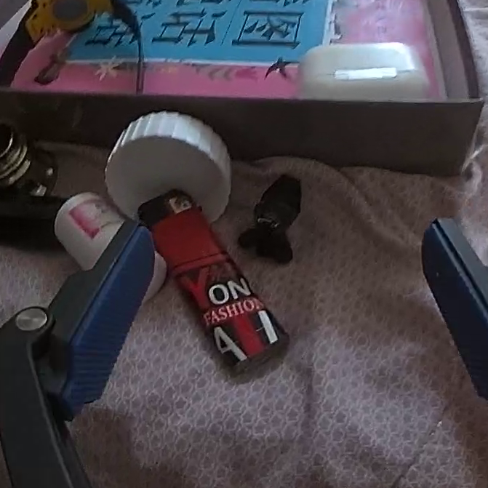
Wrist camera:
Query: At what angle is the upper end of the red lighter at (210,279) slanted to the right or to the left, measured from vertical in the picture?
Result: 31 degrees to the left
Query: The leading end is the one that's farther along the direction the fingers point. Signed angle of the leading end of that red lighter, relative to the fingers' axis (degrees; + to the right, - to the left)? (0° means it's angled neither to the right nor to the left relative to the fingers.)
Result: -37
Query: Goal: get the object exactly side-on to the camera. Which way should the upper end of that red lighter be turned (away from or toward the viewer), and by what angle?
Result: turn it 27 degrees toward the viewer
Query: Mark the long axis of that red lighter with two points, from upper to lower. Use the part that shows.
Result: (161,193) and (263,361)
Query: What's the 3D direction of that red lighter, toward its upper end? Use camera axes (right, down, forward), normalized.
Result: [-0.50, -0.74, 0.45]
